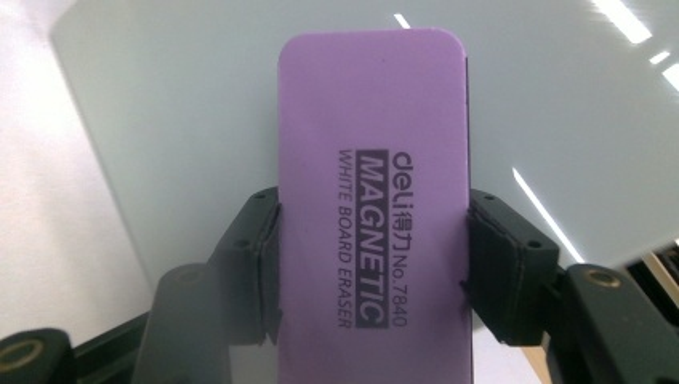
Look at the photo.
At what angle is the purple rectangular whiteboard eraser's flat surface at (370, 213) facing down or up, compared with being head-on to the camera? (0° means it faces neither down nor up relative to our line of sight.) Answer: 0 degrees
